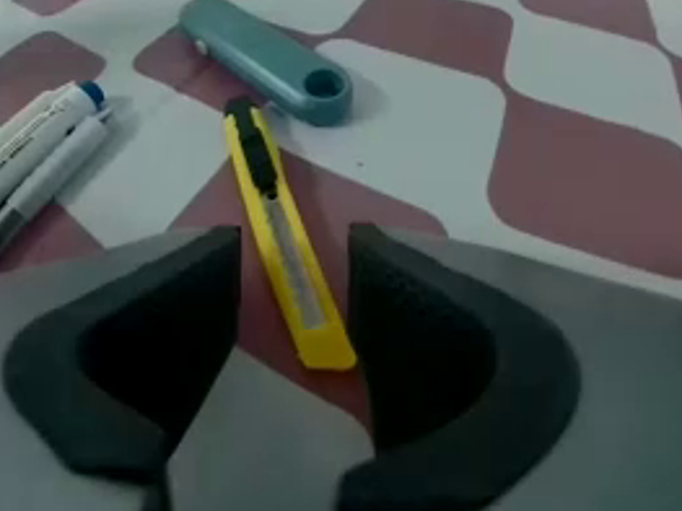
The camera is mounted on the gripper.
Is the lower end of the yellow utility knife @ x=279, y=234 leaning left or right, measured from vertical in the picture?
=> right
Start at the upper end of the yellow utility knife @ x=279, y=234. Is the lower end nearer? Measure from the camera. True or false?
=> true
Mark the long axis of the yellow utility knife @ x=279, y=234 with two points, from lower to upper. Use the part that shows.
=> x=329, y=378 and x=239, y=101
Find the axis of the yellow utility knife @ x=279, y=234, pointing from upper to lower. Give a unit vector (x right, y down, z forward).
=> x=0.37, y=0.89, z=-0.25
